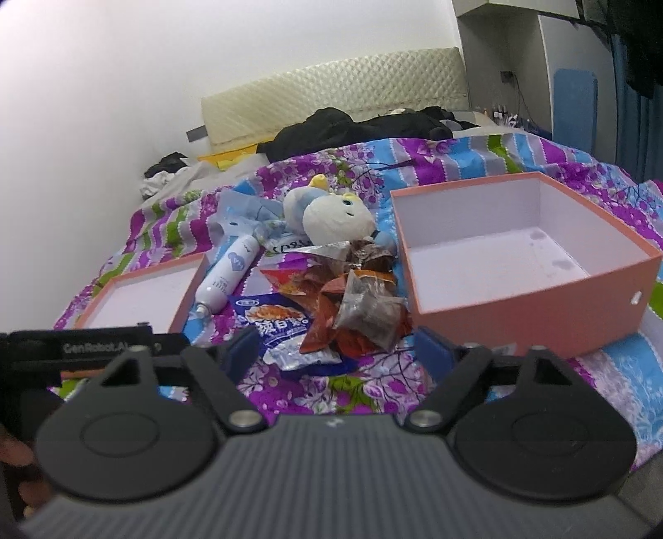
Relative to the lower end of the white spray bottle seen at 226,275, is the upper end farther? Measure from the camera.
Yes

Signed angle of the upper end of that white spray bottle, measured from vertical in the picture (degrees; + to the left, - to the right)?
-35

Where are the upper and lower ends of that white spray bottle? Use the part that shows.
254,236 and 200,313

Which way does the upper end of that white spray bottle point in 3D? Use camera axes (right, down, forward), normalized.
(0.18, -0.59, 0.79)

